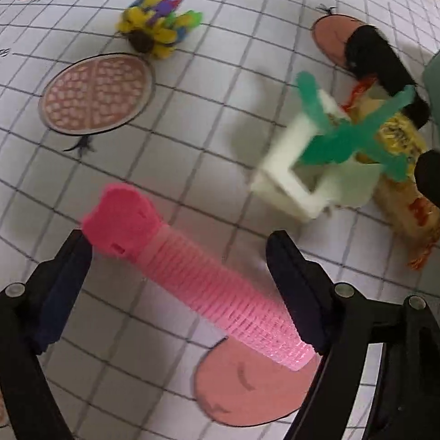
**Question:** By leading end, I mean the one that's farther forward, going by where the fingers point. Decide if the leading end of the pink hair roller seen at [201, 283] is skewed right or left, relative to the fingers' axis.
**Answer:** left

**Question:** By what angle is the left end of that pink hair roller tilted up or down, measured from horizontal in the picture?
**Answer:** 36 degrees up

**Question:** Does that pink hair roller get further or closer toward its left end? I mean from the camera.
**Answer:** closer

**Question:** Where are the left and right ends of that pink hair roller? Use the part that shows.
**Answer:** [96, 198] and [312, 356]

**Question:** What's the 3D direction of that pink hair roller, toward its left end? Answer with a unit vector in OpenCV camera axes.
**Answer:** [-0.77, -0.61, -0.16]

